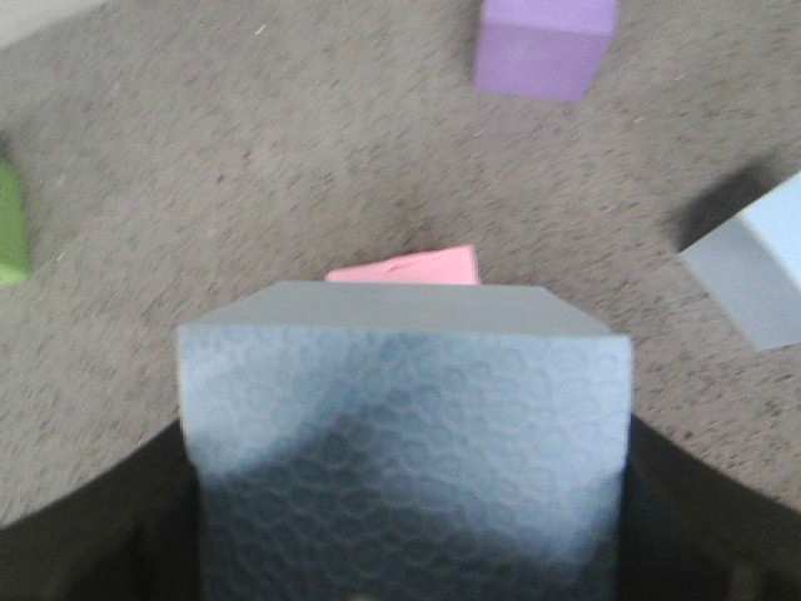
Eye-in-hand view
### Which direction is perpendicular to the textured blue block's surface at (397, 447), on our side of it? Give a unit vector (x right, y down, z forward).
x=-0.02, y=0.12, z=-0.99

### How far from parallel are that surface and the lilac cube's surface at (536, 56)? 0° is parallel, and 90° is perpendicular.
73 degrees

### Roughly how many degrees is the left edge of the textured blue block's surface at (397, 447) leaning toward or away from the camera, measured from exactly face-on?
1 degree away from the camera

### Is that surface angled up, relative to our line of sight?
nope

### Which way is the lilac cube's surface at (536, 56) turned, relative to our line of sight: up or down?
down

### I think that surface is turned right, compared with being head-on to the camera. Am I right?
nope

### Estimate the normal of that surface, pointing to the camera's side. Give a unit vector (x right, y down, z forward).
x=-0.16, y=0.97, z=-0.19

